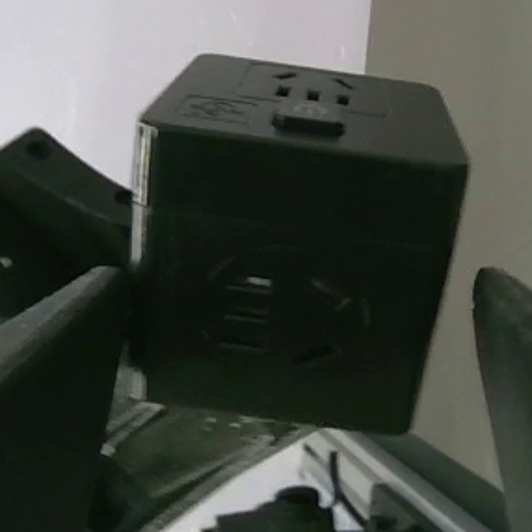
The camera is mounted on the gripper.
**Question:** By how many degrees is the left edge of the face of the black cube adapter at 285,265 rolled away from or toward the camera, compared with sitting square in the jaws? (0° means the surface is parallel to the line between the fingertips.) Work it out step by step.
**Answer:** Normal (right, down, forward): [-0.12, 0.45, -0.89]
Line between the fingertips: [1.00, 0.01, -0.06]
Result: Away from the camera by 4°.

